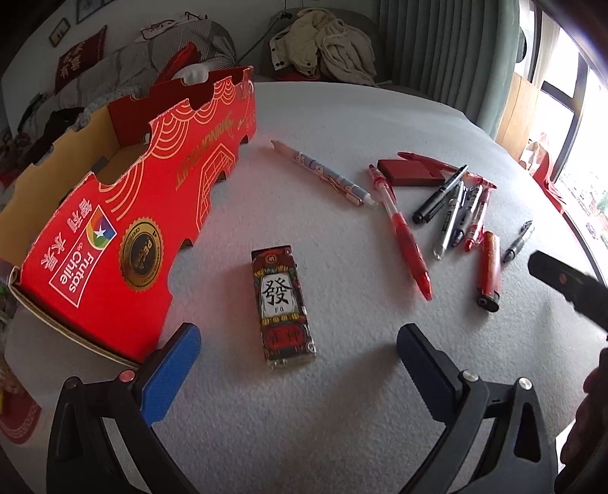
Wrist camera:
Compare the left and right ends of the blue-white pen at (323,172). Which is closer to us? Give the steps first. Ends: left (271,141); right (373,207)
Axis, right to left (right, down, forward): [-0.63, -0.62, 0.48]
Result: right
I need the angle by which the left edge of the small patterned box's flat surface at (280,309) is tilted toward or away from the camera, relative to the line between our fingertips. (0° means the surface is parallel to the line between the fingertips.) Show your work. Normal (right, down, forward): [0.02, -0.64, -0.77]
Line between the fingertips: [1.00, 0.01, 0.04]
Result: away by 1 degree
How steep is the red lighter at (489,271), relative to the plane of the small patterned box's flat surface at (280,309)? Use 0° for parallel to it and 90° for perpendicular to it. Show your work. Ends: lower (486,311); upper (489,231)
Axis, upper to lower (right, down, forward): [-0.55, 0.63, -0.55]
Other normal: [0.02, -0.64, -0.77]
Result: 0 degrees
